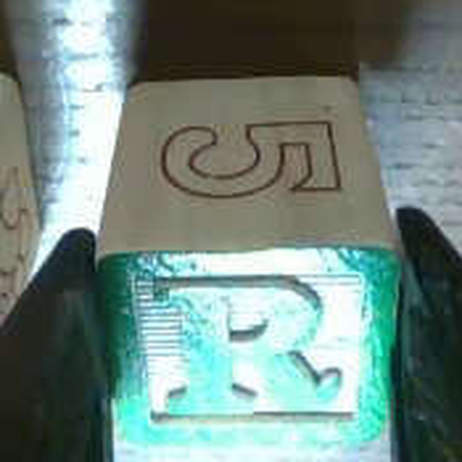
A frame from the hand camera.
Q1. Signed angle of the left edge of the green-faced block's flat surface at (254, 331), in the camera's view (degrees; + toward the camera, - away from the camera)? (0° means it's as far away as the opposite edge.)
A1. 1

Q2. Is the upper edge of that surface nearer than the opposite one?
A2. Yes.

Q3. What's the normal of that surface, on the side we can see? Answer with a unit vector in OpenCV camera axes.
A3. [0.00, 0.54, -0.84]

